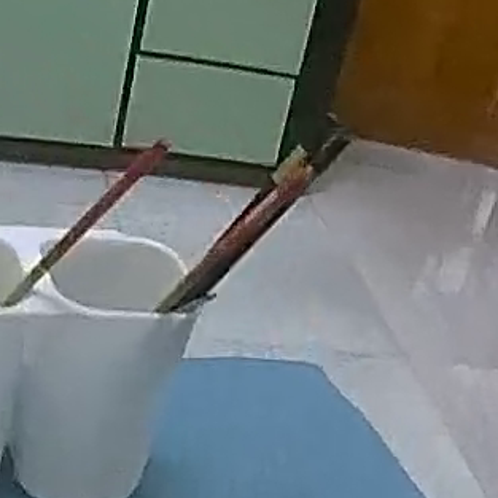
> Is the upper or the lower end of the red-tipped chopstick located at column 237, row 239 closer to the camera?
upper
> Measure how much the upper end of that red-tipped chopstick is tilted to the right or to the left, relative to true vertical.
28° right
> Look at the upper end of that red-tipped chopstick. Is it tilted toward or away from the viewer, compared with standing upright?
away
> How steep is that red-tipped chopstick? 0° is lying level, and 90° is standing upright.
61°
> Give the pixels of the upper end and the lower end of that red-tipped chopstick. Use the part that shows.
column 311, row 162 and column 164, row 316
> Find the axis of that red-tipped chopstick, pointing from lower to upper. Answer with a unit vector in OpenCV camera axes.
(0.67, -0.71, -0.22)
